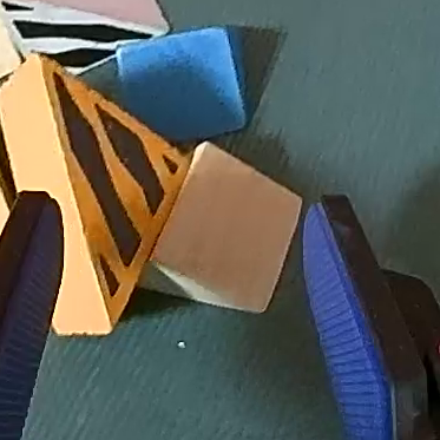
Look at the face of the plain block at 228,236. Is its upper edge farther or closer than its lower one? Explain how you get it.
Normal (right, down, forward): x=0.46, y=-0.19, z=-0.87
Result: farther

